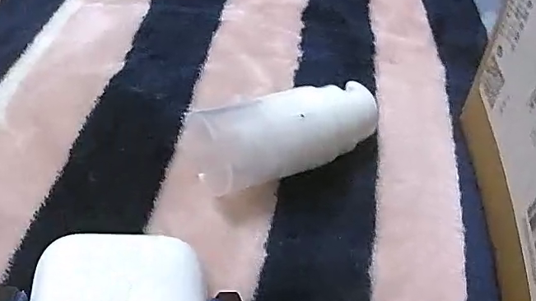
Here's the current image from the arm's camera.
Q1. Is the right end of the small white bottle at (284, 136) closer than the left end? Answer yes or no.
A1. No

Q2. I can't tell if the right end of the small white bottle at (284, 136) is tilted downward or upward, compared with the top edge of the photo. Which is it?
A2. Up

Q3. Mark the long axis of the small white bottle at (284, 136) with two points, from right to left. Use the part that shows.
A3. (378, 107) and (190, 164)

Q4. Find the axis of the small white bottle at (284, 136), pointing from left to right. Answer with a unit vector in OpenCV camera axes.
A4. [0.86, -0.27, 0.43]

